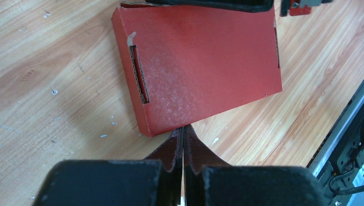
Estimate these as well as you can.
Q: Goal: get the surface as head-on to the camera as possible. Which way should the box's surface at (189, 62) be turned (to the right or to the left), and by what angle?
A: turn it 27° to the left
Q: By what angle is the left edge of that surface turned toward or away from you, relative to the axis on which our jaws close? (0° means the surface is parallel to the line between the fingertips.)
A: 25° toward me
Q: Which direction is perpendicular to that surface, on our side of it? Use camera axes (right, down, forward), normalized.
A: x=0.41, y=0.09, z=-0.91
